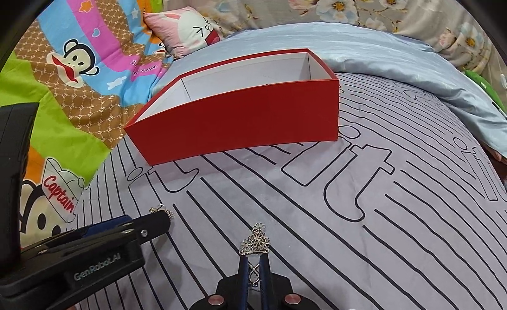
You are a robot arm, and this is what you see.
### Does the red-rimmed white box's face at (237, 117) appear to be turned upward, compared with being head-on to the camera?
no

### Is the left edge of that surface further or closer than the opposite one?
further

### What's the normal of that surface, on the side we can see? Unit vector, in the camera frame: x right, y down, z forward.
x=-0.08, y=0.67, z=-0.74

